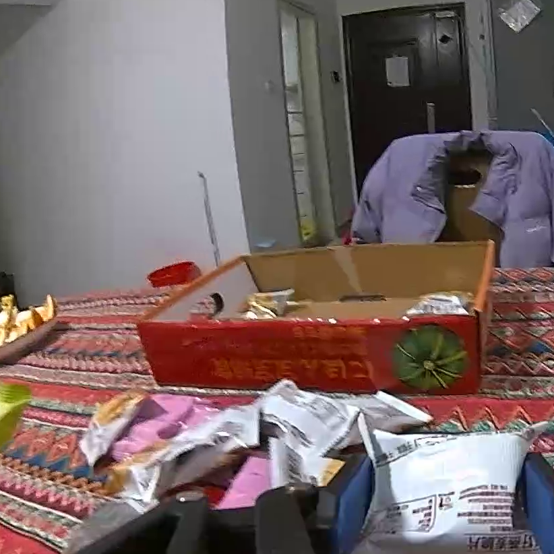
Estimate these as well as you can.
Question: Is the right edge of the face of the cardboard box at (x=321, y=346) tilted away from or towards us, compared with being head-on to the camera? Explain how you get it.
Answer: Normal (right, down, forward): x=-0.42, y=0.36, z=-0.83
Result: towards

